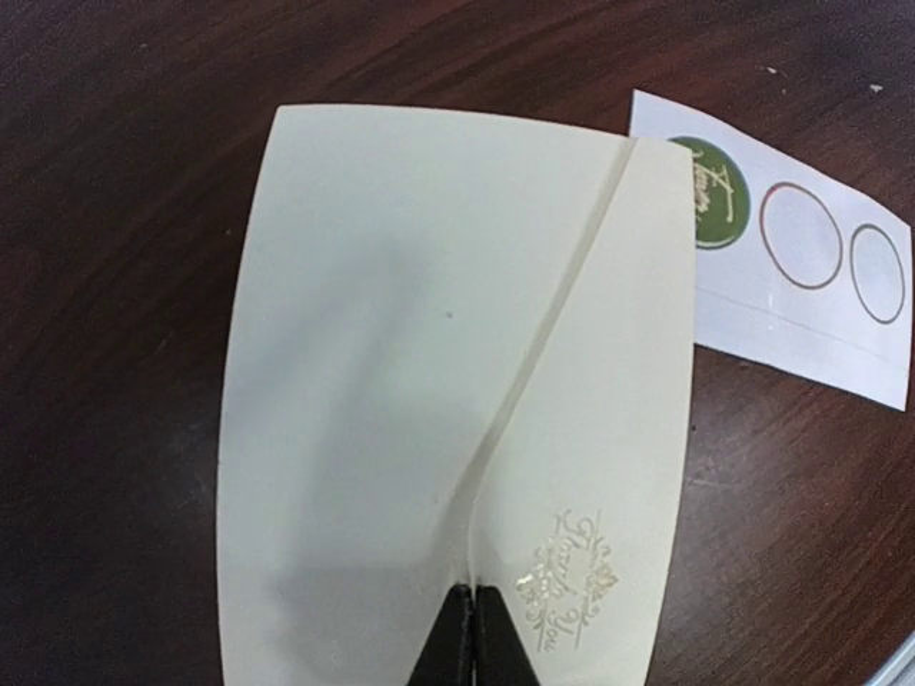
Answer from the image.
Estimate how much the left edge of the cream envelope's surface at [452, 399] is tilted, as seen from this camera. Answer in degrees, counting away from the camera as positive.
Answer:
0
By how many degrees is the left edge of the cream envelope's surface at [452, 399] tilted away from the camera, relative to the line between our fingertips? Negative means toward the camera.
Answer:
-2
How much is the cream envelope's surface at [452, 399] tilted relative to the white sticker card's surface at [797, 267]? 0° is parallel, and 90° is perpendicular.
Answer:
1°.
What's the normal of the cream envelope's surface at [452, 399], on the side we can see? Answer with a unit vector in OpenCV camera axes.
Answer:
[0.00, -0.12, -0.99]
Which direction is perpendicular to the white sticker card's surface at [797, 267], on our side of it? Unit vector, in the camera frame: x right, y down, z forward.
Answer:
[0.01, -0.11, -0.99]
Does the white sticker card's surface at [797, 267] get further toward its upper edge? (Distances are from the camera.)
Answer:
Yep.
